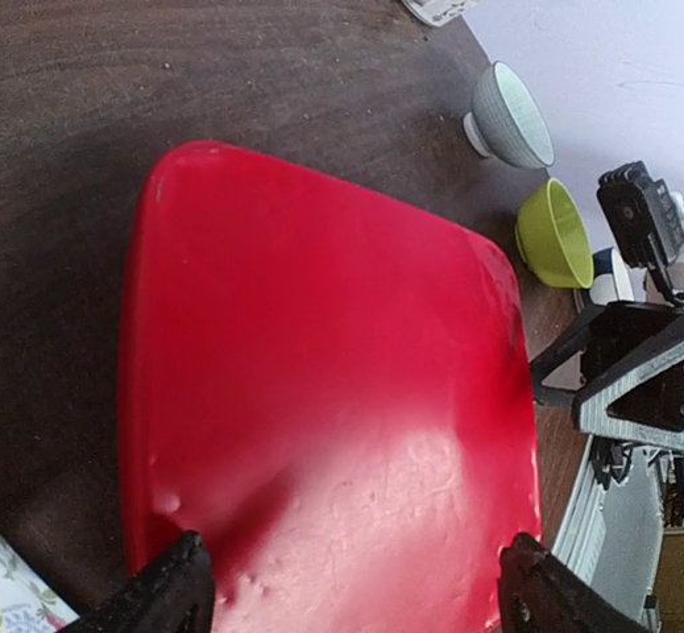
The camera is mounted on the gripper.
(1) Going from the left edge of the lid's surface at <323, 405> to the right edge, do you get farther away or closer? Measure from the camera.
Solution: Farther away.
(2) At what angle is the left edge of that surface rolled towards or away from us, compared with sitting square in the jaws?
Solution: 38° towards us.
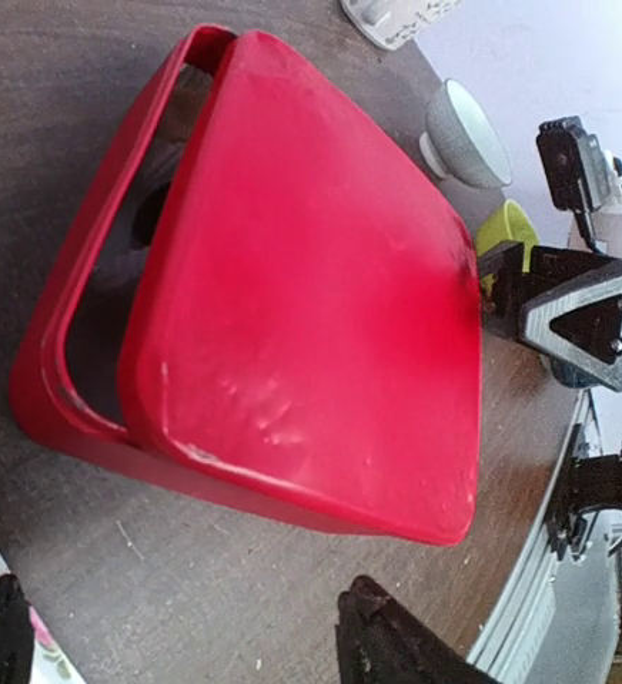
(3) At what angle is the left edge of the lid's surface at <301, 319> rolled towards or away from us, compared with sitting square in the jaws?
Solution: 32° towards us.
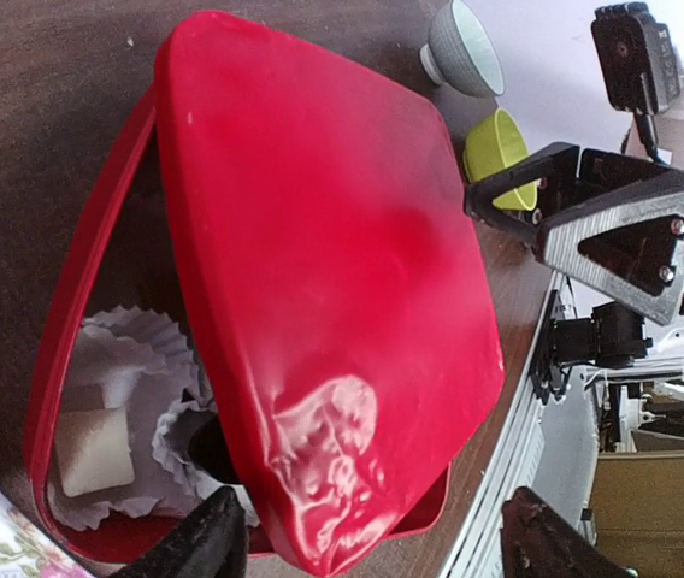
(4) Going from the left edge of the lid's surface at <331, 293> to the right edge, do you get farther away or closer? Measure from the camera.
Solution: Farther away.
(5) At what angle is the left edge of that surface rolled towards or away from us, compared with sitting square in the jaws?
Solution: 51° towards us.
